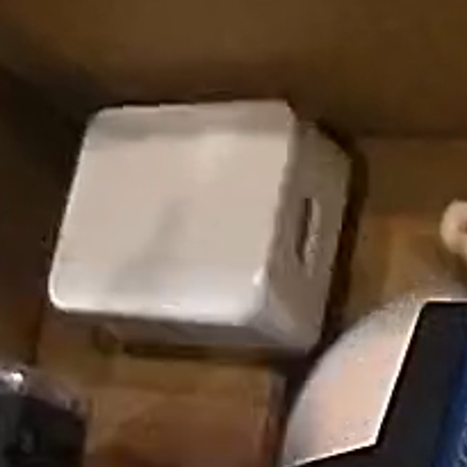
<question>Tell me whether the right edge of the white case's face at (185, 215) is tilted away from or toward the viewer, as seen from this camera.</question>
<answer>toward</answer>
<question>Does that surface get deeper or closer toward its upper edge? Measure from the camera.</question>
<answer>deeper</answer>
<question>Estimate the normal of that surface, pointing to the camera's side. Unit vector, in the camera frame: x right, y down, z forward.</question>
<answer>x=-0.54, y=-0.30, z=-0.79</answer>
